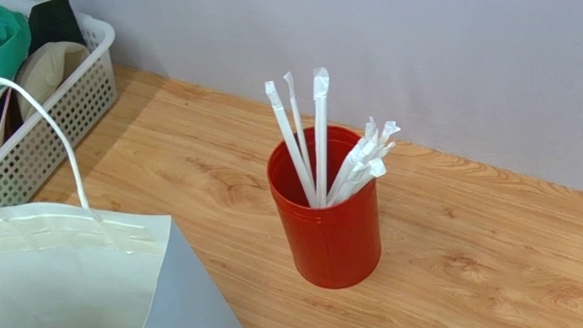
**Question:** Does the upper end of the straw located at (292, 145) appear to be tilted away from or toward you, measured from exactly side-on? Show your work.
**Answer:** Ends: upper (267, 81); lower (315, 204)
Axis, lower to upper (right, down, forward): x=-0.36, y=-0.89, z=-0.27
Result: Toward.

